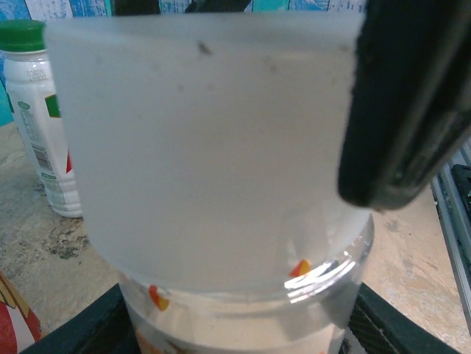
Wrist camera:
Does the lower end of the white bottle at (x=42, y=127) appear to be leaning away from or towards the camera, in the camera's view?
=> Away.
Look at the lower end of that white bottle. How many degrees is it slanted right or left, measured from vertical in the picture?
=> Right by 15°.
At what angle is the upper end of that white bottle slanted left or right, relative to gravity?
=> Right by 5°.
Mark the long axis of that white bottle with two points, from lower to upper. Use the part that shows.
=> (x=67, y=219) and (x=11, y=18)
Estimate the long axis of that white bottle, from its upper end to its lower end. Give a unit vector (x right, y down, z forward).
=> x=-0.10, y=0.85, z=0.53
